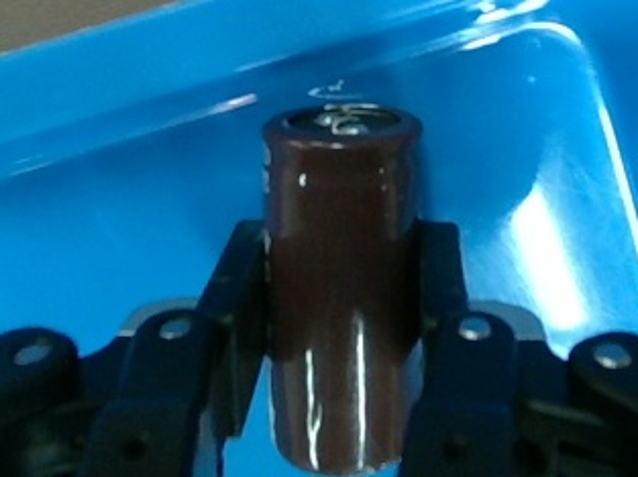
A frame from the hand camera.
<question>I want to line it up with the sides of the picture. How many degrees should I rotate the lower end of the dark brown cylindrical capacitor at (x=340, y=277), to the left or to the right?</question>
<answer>0°</answer>
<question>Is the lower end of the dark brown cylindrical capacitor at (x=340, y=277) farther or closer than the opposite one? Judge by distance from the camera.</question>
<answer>farther</answer>
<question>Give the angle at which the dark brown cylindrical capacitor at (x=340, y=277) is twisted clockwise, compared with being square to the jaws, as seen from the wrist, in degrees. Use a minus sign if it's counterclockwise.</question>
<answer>1</answer>
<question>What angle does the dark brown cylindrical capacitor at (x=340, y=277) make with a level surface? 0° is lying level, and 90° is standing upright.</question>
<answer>5°</answer>
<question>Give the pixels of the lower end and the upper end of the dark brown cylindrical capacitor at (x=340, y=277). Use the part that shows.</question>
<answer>(x=341, y=474) and (x=340, y=104)</answer>
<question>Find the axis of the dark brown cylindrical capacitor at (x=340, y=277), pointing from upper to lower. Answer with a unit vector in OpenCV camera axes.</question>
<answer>[0.01, 0.97, 0.26]</answer>
